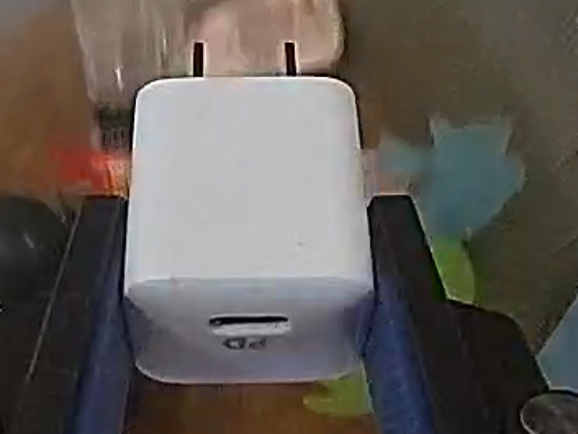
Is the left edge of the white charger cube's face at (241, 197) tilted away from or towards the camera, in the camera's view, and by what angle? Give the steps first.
Normal (right, down, forward): x=0.00, y=-0.55, z=-0.84
Result: away by 3 degrees
